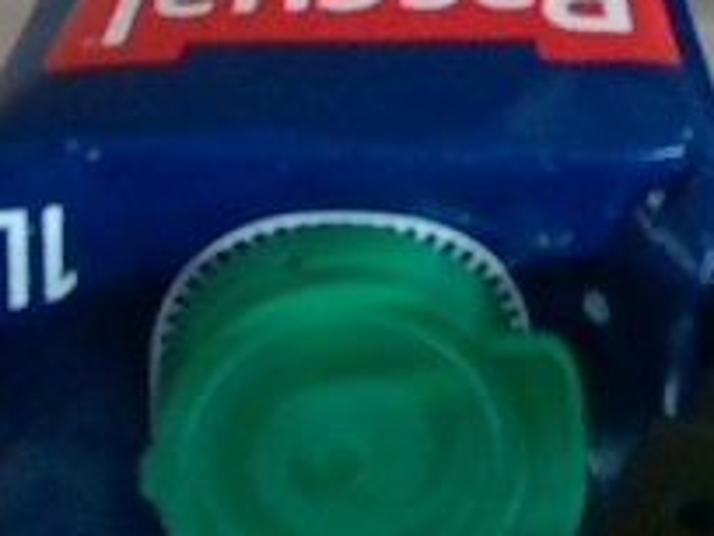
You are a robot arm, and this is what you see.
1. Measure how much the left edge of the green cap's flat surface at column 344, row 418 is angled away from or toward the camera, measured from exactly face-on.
4 degrees away from the camera.
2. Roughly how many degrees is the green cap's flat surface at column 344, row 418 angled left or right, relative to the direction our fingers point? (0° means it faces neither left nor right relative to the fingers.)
1 degree right.
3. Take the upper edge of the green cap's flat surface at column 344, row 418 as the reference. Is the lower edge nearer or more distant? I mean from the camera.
More distant.
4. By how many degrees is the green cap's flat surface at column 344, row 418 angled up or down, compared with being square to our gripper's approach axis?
4 degrees down.
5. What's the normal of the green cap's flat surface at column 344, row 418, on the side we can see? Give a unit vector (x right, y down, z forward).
x=-0.05, y=0.51, z=-0.86
